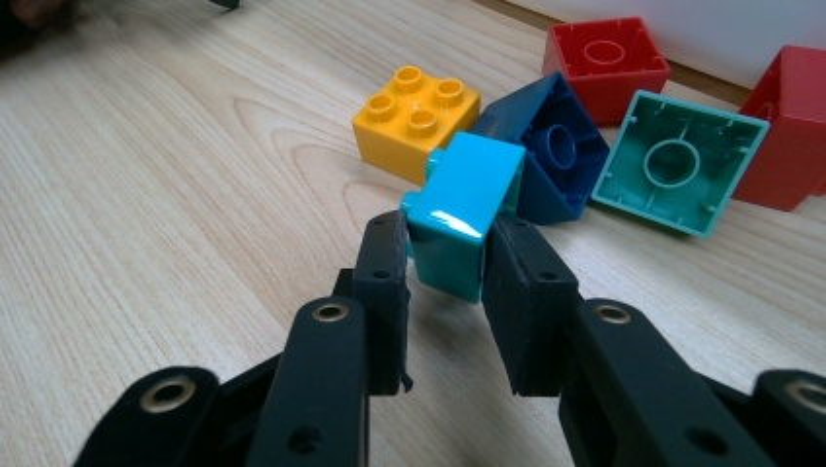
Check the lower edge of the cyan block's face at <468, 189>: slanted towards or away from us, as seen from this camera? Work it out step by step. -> Normal (right, down, forward): [-0.13, -0.40, -0.91]
Result: Towards
